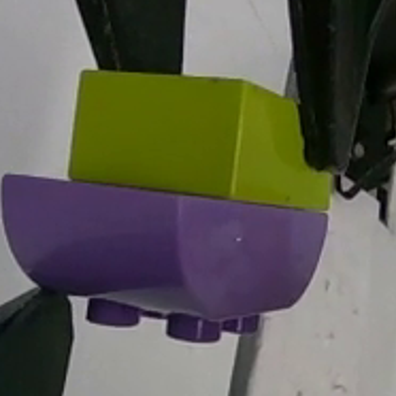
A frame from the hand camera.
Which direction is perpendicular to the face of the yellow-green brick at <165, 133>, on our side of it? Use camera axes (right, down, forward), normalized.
x=-0.45, y=-0.06, z=-0.89
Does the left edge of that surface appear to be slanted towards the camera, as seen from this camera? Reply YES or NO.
NO
